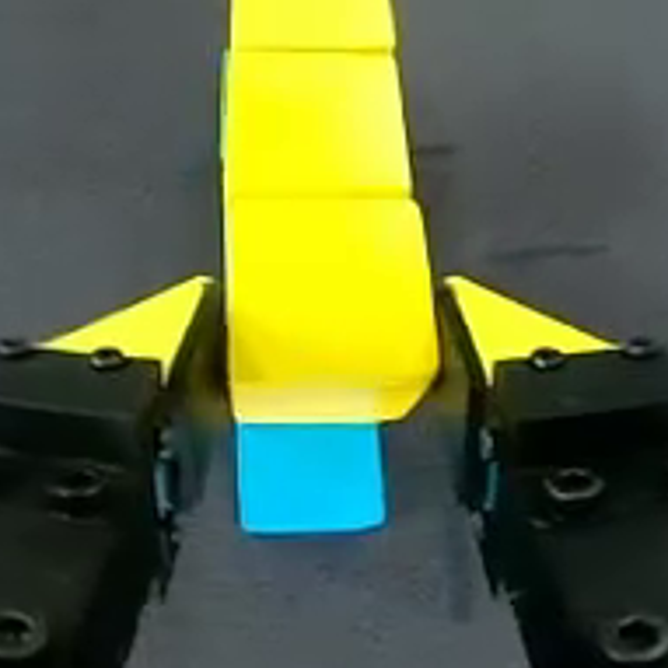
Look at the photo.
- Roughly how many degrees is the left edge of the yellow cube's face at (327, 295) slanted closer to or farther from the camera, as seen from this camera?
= Closer by 2 degrees.
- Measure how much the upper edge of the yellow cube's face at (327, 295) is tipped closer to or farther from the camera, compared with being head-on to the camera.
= Farther by 13 degrees.
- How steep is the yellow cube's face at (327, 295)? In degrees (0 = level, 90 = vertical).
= 7 degrees.
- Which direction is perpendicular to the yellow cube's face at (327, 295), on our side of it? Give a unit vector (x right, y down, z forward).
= x=0.04, y=-0.17, z=-0.98
